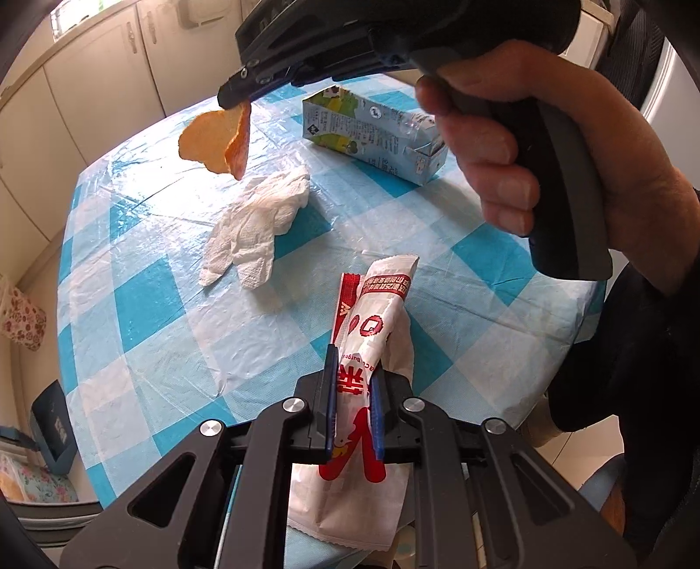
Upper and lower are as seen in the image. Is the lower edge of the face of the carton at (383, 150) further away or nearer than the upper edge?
further away

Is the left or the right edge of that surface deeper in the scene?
the left edge

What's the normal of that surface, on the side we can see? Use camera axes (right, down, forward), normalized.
[-0.49, 0.79, -0.38]

